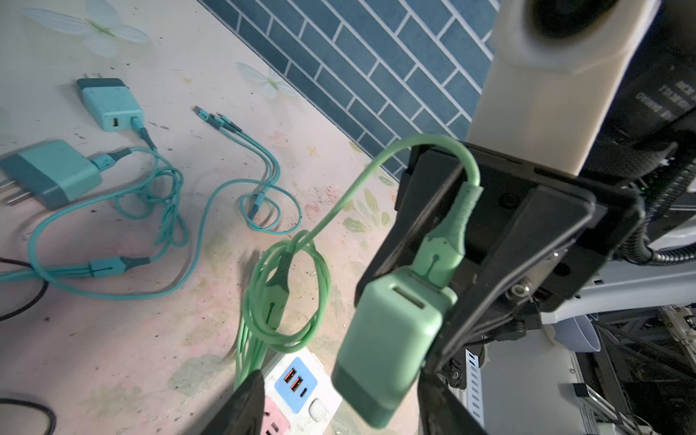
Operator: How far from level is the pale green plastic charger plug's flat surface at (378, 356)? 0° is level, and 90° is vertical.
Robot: 73 deg.
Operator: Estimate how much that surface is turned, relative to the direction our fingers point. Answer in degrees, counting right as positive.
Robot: -34
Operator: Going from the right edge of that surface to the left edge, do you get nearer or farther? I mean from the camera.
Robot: Farther.
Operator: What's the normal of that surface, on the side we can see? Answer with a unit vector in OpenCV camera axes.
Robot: [-0.49, 0.01, -0.87]
